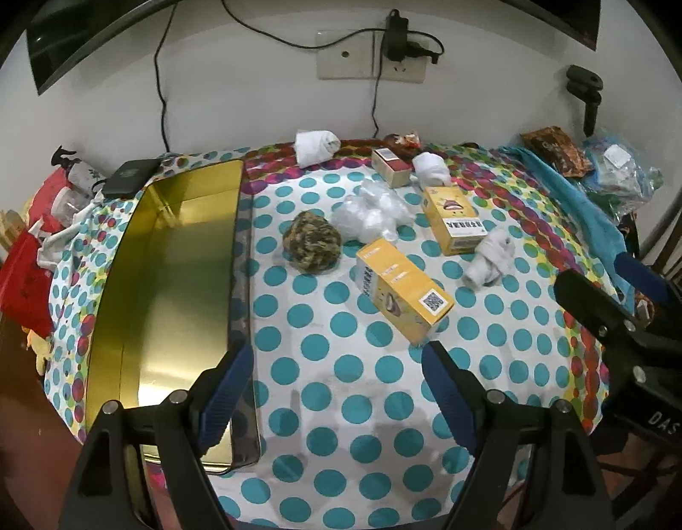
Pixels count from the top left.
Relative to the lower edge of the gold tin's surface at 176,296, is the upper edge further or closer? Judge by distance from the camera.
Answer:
further
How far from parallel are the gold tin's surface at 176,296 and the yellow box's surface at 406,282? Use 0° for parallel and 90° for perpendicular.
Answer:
3°
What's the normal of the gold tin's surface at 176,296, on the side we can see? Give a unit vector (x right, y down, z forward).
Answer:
(0.01, -0.58, -0.81)
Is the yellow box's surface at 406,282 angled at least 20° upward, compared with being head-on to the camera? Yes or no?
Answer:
yes
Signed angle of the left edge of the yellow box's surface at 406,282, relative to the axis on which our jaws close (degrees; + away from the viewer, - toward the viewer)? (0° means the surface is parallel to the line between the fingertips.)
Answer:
3
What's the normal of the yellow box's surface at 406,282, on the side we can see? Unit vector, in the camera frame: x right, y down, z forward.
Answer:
(-0.03, -0.58, -0.82)
